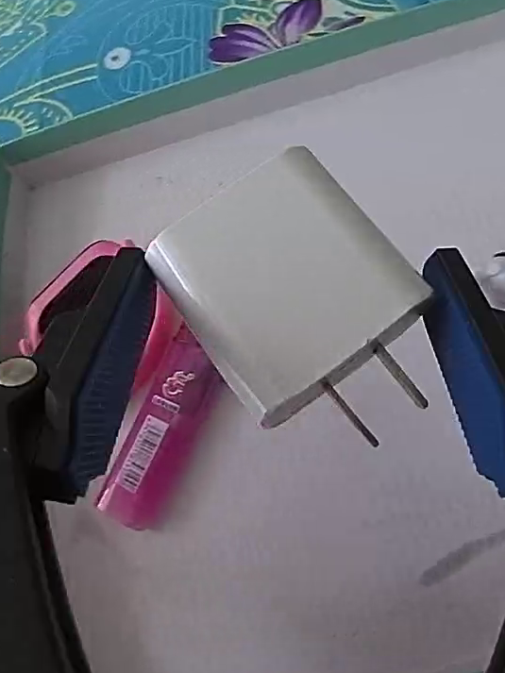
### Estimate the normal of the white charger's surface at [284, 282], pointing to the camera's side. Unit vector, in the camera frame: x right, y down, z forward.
(-0.14, -0.21, -0.97)

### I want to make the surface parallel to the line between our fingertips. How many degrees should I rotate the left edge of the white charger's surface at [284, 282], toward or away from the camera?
Turn it toward the camera by 5°

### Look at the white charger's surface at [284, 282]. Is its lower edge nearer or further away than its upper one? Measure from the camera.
Nearer

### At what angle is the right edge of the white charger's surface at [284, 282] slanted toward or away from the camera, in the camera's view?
Toward the camera by 5°

